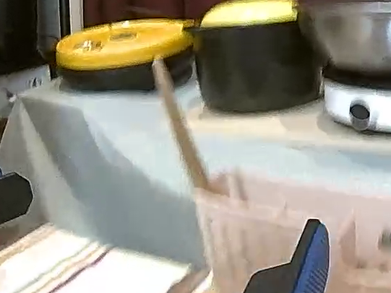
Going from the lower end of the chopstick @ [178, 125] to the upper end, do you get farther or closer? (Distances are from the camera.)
closer
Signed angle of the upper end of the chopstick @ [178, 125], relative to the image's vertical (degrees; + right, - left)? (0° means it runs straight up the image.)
-20
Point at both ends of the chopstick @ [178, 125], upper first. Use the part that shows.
[156, 57] and [204, 192]
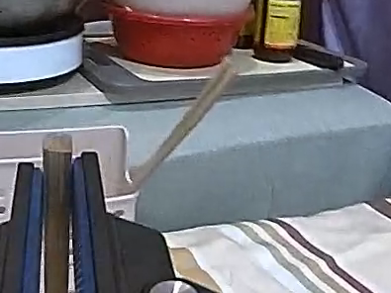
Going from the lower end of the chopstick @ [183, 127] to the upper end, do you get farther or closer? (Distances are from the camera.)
closer
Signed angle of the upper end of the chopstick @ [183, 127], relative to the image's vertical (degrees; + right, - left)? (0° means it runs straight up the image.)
40
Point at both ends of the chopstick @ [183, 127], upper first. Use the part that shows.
[234, 64] and [130, 190]
